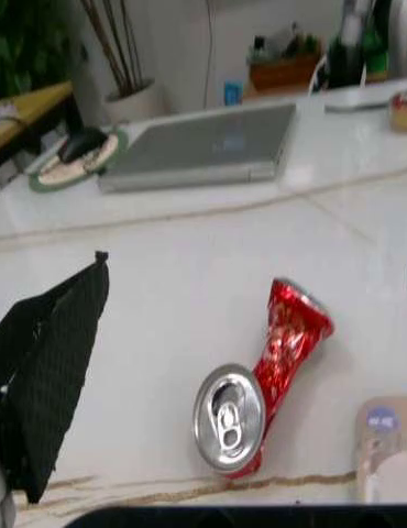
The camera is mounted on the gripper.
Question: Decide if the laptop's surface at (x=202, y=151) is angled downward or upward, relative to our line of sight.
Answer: Up.

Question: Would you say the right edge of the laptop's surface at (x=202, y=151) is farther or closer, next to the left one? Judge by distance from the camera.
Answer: Closer.

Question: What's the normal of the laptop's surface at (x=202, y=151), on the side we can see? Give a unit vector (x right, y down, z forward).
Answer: x=-0.27, y=-0.77, z=-0.59

